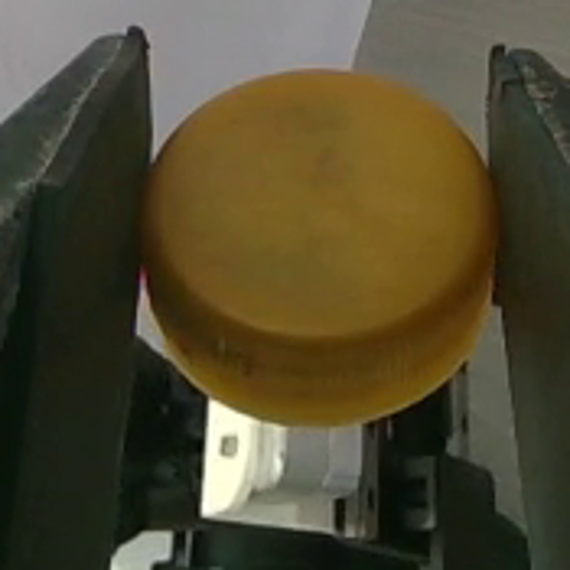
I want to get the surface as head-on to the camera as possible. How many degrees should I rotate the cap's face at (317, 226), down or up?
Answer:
turn it 34 degrees down
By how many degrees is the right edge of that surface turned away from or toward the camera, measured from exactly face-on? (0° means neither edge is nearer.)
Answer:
0 degrees
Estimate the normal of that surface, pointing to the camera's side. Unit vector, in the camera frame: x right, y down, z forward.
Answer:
(-0.02, -0.53, -0.85)
